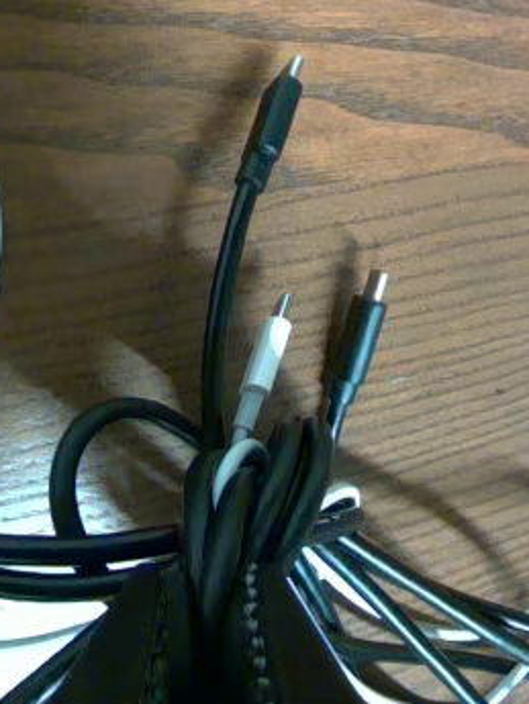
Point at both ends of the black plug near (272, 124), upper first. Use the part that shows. (298, 55) and (248, 188)
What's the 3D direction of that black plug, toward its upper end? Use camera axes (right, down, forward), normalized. (0.33, -0.93, 0.16)
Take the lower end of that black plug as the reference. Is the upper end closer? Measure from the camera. no
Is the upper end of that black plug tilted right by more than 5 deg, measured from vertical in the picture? yes
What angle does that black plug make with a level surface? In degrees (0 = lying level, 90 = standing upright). 5 deg
